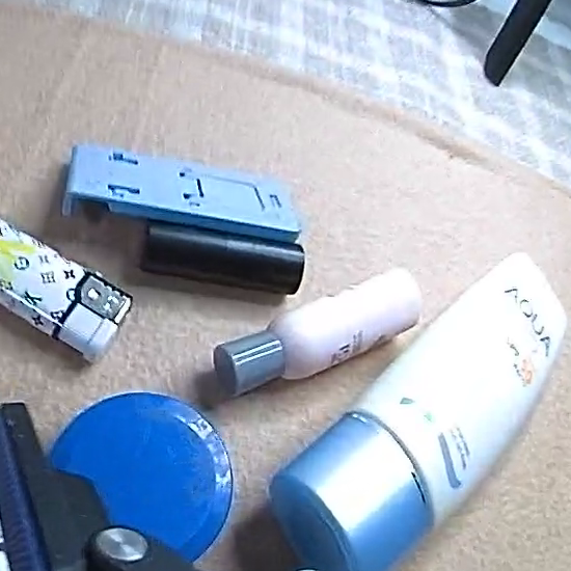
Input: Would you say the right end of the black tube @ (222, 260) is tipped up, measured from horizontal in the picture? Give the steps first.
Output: Ends: right (303, 278); left (141, 243)
Result: no
